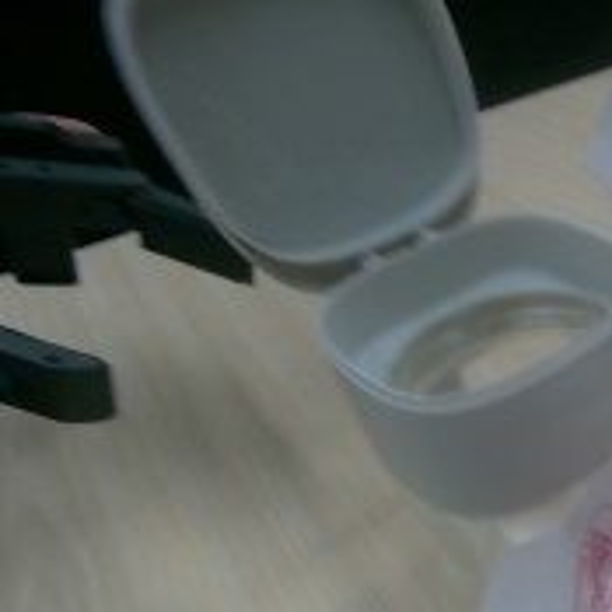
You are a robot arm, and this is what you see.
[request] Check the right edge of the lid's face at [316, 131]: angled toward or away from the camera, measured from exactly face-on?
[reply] Away
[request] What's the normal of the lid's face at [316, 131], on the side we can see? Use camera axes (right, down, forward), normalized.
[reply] (0.38, 0.28, -0.88)
